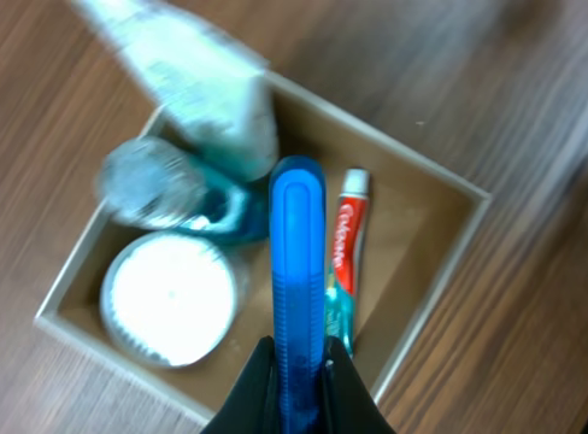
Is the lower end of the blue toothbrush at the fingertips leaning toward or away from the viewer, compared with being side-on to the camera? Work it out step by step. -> Ends: lower (x=300, y=433); upper (x=296, y=157)
Axis, upper to lower (right, down, forward): x=0.02, y=0.97, z=0.24
Result: away
